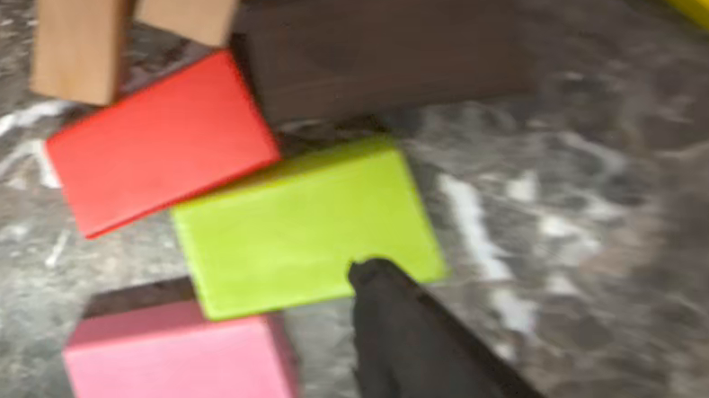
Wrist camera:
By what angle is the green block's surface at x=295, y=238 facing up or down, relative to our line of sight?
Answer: down by 26°
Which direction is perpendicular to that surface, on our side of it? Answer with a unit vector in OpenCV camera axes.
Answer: (0.06, 0.38, -0.92)
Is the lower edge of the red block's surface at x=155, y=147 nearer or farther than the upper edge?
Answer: farther
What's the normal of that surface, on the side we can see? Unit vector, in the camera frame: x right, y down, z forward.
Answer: (0.08, 0.39, -0.92)
